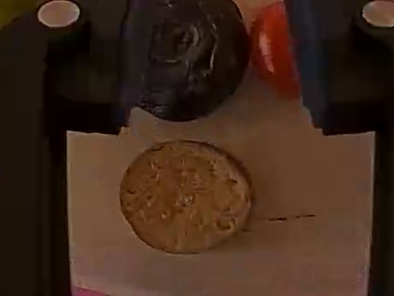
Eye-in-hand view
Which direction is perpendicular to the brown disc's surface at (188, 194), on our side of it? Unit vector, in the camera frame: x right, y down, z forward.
x=-0.13, y=-0.02, z=-0.99

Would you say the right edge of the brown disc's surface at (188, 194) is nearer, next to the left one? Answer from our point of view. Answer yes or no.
Yes.

